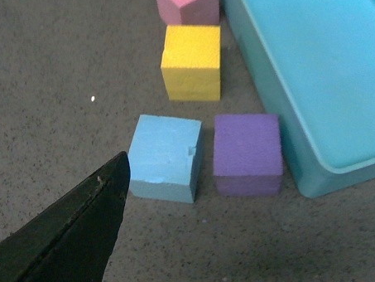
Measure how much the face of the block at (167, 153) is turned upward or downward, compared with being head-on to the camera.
up by 23 degrees

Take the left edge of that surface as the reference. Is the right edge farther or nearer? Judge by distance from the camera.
nearer

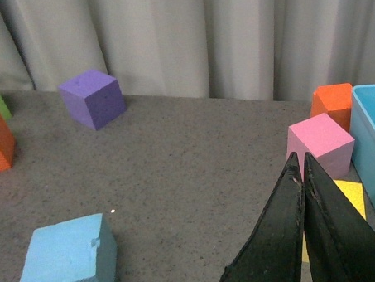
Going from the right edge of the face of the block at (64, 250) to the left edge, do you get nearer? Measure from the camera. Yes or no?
no

